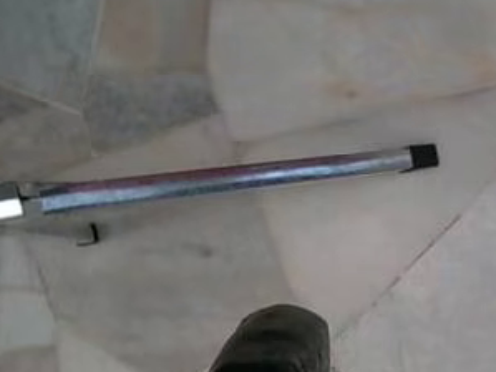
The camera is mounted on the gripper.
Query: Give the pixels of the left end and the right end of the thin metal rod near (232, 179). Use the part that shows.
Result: (27, 201) and (413, 159)
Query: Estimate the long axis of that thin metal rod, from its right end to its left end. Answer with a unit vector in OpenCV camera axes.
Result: (-0.90, 0.12, -0.41)
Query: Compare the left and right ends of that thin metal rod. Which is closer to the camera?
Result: Left.
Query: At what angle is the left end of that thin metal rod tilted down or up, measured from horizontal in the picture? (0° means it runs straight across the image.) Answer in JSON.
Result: {"direction": "down", "degrees": 6}
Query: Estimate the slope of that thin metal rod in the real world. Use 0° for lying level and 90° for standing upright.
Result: 51 deg.
